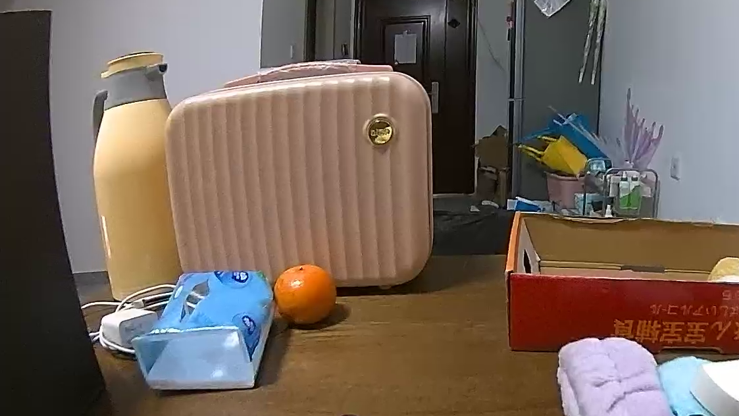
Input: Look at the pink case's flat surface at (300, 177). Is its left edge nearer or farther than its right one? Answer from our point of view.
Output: farther
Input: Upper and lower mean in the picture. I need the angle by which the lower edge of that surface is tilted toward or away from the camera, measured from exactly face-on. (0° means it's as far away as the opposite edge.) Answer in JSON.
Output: {"direction": "away", "degrees": 9}
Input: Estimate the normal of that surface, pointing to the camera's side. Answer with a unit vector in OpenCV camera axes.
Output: [-0.13, 0.21, -0.97]
